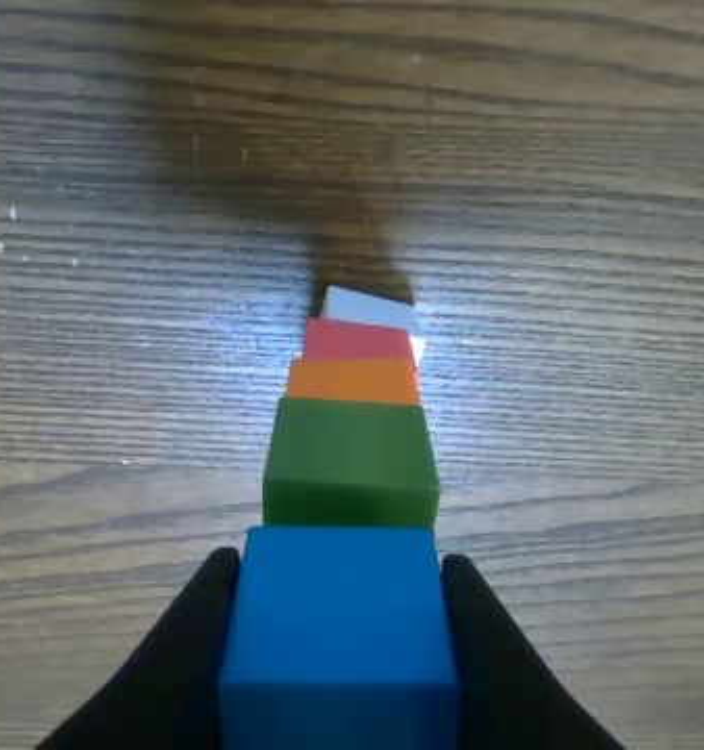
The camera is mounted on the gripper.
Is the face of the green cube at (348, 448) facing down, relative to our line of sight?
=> no
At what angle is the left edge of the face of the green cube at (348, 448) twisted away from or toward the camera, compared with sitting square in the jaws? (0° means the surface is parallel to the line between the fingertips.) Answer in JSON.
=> {"direction": "toward", "degrees": 2}
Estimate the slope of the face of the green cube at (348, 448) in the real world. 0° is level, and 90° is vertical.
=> 83°
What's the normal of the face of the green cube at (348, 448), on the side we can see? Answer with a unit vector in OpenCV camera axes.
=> x=0.06, y=-0.86, z=-0.51
